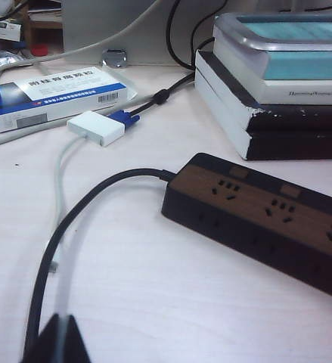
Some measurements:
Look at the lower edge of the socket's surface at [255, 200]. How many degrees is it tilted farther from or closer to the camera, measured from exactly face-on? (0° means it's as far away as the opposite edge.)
Closer by 51 degrees.
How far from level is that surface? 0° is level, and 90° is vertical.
1 degree.
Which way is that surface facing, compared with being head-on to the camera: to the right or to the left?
Right.
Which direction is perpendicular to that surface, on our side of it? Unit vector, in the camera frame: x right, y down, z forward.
[0.12, -0.79, -0.61]
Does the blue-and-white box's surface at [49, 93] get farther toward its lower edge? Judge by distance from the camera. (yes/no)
No.
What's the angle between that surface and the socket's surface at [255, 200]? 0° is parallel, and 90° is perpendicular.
1 degree.
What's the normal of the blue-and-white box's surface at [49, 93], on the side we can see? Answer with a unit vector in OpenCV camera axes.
[0.13, -0.79, -0.60]
